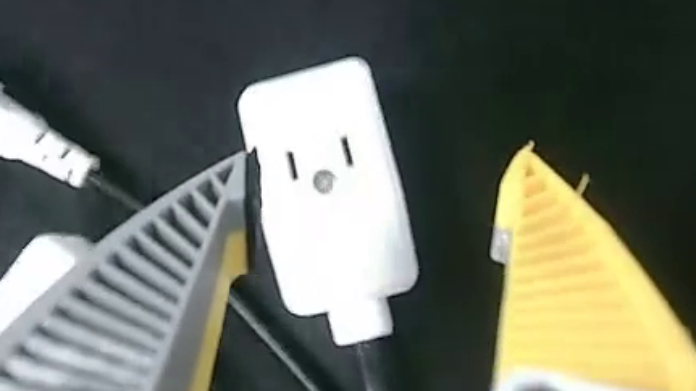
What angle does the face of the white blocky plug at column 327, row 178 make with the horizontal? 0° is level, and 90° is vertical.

2°

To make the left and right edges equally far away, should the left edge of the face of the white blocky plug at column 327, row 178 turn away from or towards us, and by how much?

turn it towards us by 6°

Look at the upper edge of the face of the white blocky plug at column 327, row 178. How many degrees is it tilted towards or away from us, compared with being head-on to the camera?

away by 8°

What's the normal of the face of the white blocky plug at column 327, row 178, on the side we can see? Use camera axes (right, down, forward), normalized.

(-0.08, -0.11, -0.99)

